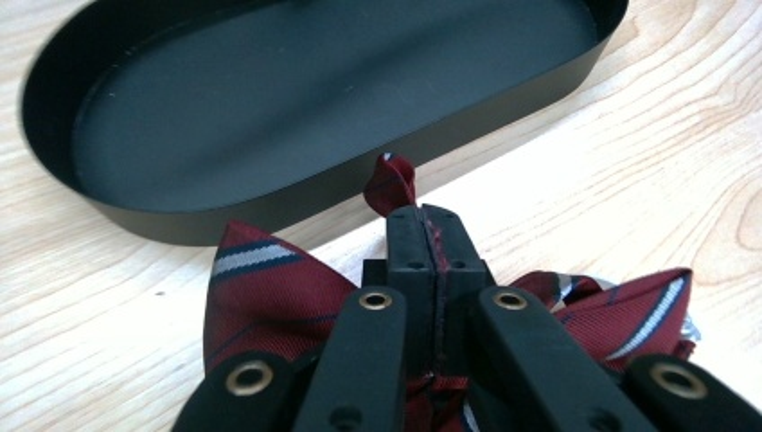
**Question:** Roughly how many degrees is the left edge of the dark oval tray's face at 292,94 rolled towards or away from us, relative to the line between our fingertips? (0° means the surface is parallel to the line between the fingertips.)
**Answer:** 0°

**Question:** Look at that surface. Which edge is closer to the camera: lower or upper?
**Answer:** the lower edge

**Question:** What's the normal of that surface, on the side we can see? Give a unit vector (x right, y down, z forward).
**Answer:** [0.01, -0.46, -0.89]

